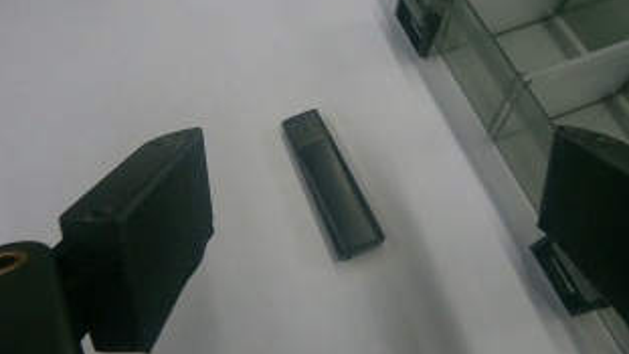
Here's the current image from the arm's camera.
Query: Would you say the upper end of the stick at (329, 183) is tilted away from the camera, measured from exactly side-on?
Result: yes
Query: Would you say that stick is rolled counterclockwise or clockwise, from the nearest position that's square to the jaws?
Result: counterclockwise
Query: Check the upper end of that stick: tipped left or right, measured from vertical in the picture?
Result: left
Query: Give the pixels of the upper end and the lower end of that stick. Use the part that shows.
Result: (295, 115) and (363, 252)
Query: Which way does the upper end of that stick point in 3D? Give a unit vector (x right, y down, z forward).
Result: x=-0.40, y=-0.83, z=0.39
